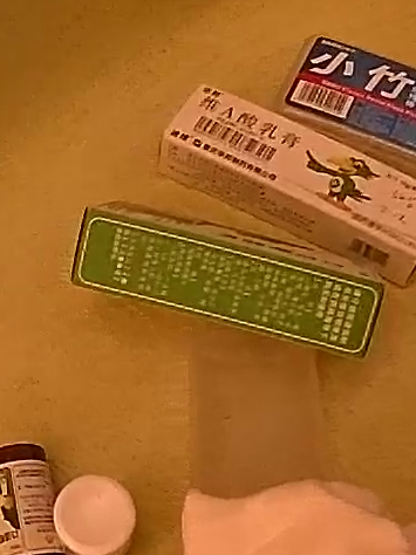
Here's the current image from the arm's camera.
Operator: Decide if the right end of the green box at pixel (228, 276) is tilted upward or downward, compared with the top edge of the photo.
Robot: down
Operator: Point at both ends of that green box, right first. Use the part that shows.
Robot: (377, 320) and (78, 235)
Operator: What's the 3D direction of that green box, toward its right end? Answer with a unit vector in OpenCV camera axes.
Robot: (0.96, 0.28, -0.01)
